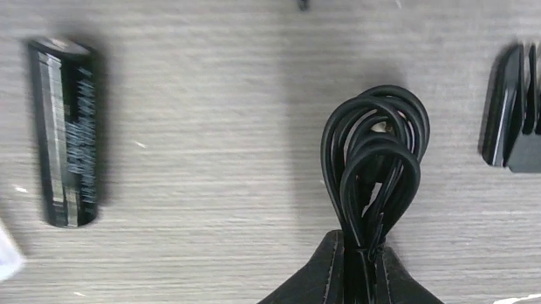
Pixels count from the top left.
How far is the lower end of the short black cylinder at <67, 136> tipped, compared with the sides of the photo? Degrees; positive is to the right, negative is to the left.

4

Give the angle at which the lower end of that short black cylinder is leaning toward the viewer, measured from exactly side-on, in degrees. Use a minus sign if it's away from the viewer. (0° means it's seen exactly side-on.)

-24

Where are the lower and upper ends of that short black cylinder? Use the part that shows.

<73, 227> and <60, 38>

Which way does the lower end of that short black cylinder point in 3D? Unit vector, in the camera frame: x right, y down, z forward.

(-0.19, 0.91, 0.37)

